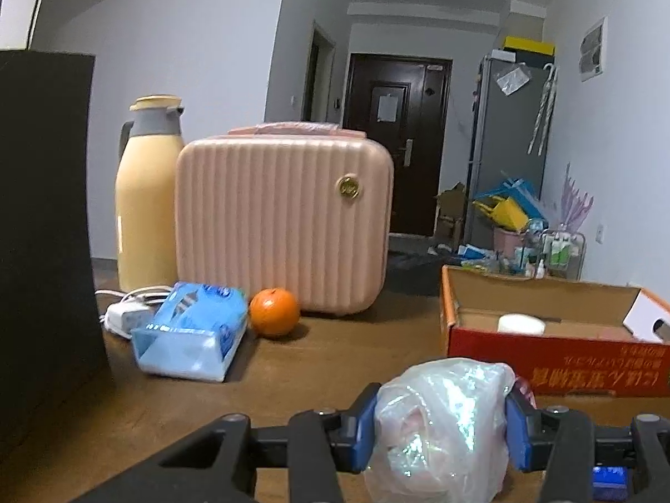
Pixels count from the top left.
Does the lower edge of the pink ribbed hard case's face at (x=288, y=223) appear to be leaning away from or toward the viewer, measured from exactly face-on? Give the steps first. Normal (right, down, forward): [-0.17, 0.22, -0.96]
Result: away
